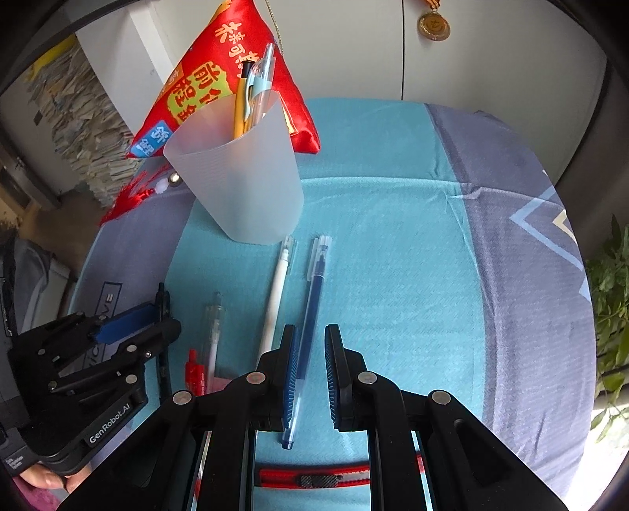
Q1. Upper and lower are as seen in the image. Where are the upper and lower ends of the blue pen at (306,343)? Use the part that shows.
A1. (322,235) and (289,449)

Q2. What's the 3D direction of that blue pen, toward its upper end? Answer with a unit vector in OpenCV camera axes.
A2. (0.14, -0.88, 0.45)

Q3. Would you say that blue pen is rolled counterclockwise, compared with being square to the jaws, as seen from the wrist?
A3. no

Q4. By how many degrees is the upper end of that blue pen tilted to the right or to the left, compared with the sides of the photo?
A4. right by 9 deg

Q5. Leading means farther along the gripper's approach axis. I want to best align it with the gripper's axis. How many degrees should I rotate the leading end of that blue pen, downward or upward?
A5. turn it down by 51 deg

